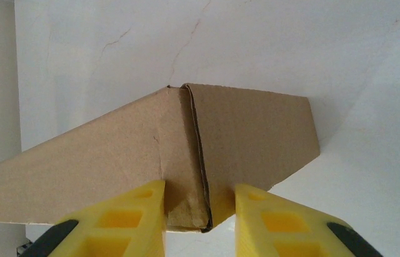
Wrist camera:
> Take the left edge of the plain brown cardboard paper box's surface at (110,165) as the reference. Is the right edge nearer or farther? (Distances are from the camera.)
nearer
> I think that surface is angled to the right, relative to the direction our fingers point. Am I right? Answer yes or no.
no
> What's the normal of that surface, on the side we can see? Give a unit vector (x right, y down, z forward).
x=-0.62, y=0.06, z=-0.79
